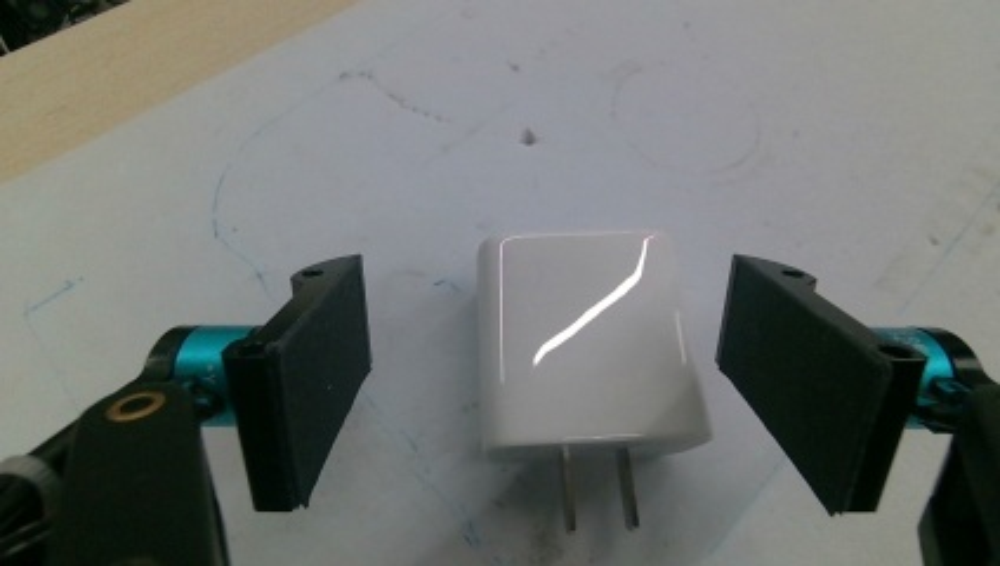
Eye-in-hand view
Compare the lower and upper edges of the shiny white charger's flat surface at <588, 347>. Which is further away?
upper
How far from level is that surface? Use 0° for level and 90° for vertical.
1°
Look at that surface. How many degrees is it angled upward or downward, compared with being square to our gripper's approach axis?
up by 43°
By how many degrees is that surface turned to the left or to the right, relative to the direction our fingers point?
right by 1°
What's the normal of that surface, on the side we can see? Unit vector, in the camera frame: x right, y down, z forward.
x=0.02, y=-0.42, z=-0.91
